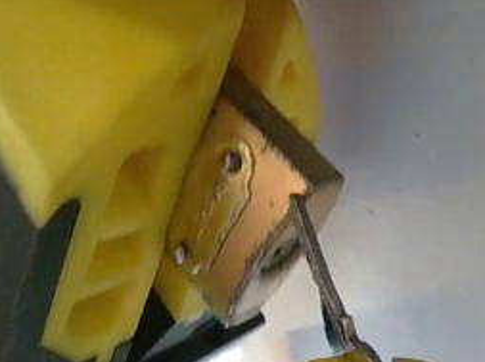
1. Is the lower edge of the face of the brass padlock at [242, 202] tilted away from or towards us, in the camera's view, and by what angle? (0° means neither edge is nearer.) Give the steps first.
Normal (right, down, forward): x=-0.55, y=0.20, z=-0.81
Result: away by 16 degrees
